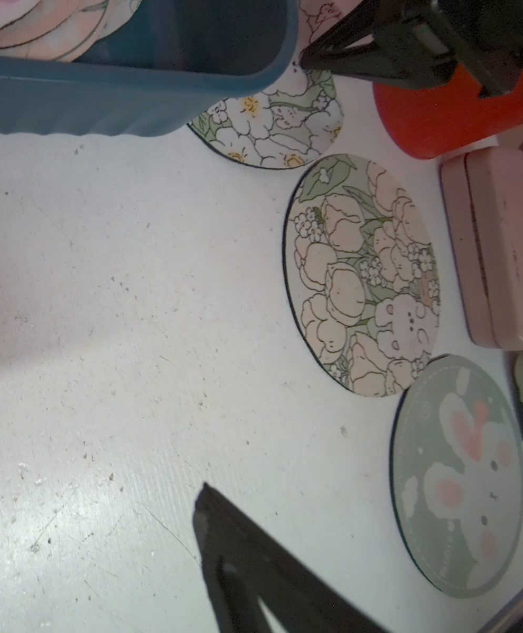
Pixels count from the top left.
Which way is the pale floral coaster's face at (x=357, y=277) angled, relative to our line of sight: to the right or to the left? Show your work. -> Normal (right, down, forward): [0.78, -0.09, -0.62]
Result: Right.
